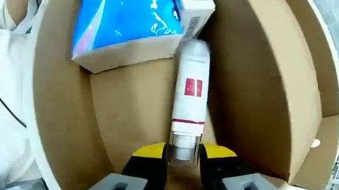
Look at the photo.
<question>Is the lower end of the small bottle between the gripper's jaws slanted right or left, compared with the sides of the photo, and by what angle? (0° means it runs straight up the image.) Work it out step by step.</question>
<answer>Ends: lower (181,165); upper (197,39)
Result: 7 degrees left</answer>
